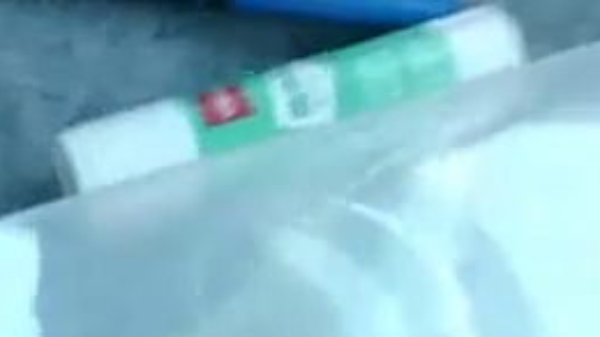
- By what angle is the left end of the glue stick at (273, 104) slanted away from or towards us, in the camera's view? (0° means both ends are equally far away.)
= 26° towards
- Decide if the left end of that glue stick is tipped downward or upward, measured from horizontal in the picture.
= down
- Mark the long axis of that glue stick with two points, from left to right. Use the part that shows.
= (56, 165) and (522, 37)
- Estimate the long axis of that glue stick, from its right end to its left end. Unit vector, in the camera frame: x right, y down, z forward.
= x=-0.88, y=0.20, z=-0.43
